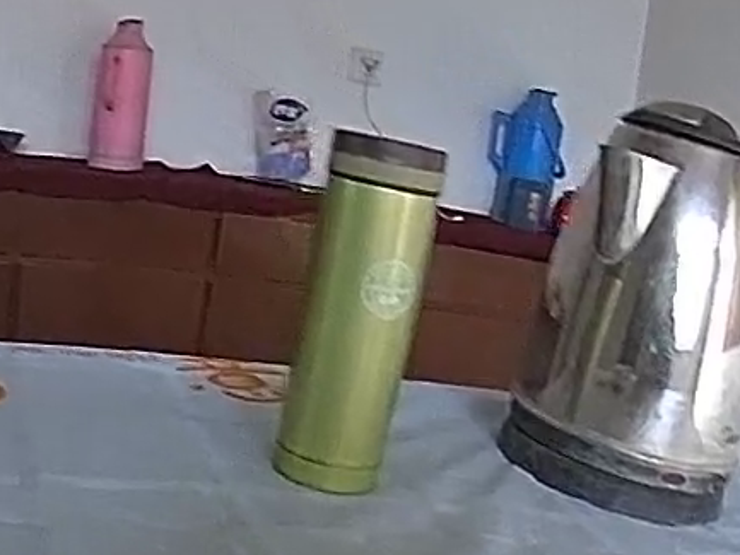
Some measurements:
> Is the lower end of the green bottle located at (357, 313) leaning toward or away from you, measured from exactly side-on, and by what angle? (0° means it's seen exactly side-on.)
9° away from me
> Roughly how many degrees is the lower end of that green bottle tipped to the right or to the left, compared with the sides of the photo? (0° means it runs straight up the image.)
9° to the left
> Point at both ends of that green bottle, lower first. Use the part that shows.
(326, 491) and (383, 136)
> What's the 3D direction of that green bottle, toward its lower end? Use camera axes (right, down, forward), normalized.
[-0.17, 0.98, 0.12]
